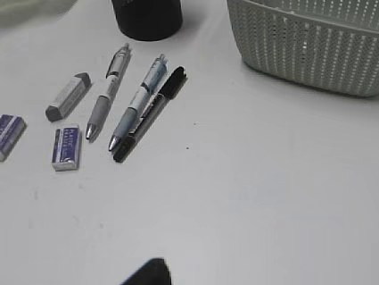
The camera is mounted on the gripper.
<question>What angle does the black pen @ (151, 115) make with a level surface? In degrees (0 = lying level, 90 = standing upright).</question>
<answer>0 deg</answer>
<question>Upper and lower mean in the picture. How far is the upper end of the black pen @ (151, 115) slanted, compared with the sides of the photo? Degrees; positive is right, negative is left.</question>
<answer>38</answer>
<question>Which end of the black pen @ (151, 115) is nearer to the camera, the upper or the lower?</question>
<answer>lower</answer>
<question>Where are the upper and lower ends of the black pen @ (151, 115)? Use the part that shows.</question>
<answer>(185, 70) and (115, 160)</answer>
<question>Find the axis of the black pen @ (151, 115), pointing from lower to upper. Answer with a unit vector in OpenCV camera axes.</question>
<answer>(0.46, -0.69, 0.56)</answer>
